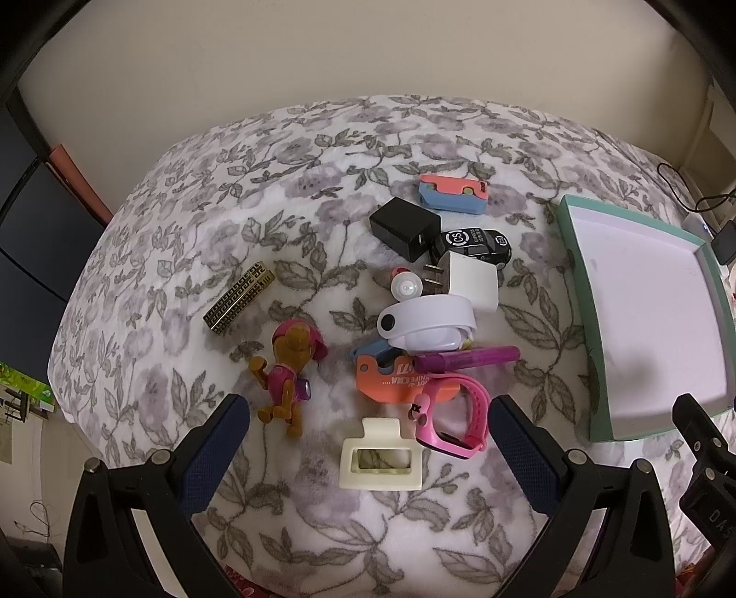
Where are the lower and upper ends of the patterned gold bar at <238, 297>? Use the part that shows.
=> <209, 328> and <268, 268>
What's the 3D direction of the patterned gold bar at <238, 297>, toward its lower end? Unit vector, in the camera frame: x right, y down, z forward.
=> x=-0.68, y=0.69, z=-0.24
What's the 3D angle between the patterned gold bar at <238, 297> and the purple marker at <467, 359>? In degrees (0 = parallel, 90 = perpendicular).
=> 41 degrees
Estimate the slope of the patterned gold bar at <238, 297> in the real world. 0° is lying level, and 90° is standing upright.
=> 0 degrees
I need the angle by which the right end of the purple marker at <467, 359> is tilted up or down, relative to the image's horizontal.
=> 8 degrees up
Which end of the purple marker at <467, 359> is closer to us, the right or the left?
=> Left
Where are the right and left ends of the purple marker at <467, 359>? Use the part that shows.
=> <519, 351> and <413, 366>
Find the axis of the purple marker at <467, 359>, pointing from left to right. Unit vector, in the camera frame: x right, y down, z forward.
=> x=0.97, y=-0.04, z=0.23
